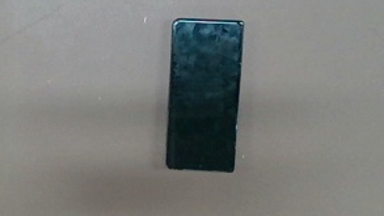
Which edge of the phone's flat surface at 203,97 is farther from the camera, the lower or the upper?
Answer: Lower
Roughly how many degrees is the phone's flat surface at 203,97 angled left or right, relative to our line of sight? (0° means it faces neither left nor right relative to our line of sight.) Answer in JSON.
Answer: {"direction": "right", "degrees": 7}
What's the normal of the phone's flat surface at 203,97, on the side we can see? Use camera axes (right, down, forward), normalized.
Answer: x=0.10, y=0.17, z=-0.98
